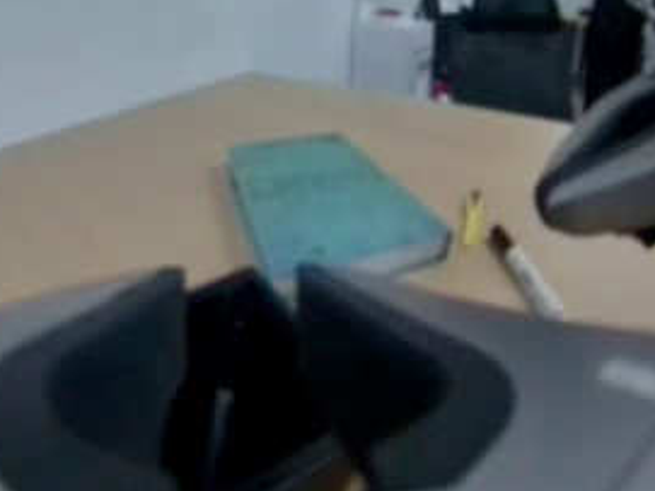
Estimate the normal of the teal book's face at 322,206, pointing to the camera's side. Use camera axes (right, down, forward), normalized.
[0.06, -0.76, -0.64]
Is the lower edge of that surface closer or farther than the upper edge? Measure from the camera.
closer
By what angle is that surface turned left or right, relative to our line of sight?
right by 5°
